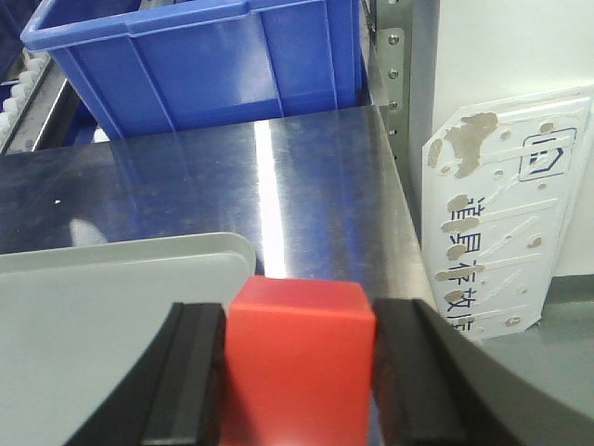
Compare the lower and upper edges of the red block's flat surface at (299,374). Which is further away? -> lower
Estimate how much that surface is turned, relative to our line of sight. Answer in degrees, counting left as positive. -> 0
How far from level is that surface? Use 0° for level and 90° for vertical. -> 57°
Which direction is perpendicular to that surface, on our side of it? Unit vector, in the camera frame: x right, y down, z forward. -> x=0.00, y=0.16, z=-0.99
